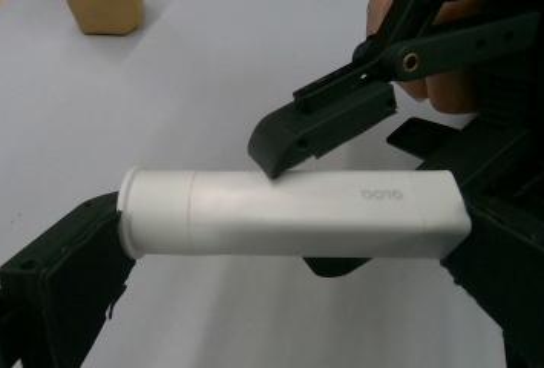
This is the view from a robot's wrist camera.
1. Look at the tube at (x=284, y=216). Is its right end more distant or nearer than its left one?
more distant
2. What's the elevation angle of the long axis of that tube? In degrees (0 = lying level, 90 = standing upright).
5°
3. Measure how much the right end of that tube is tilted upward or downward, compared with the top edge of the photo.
0°
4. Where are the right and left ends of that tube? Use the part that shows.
(x=470, y=217) and (x=116, y=215)
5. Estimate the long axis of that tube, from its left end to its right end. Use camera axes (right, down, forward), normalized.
[1.00, 0.01, 0.07]
